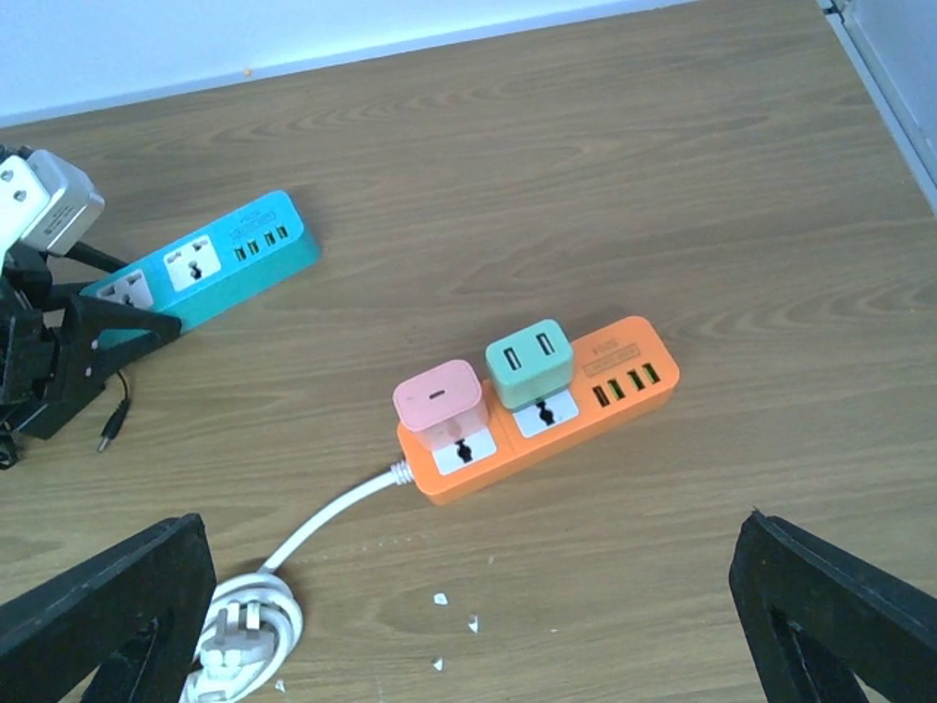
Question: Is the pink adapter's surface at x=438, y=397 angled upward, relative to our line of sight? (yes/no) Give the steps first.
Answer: Normal (right, down, forward): (-0.14, -0.36, -0.92)
Result: yes

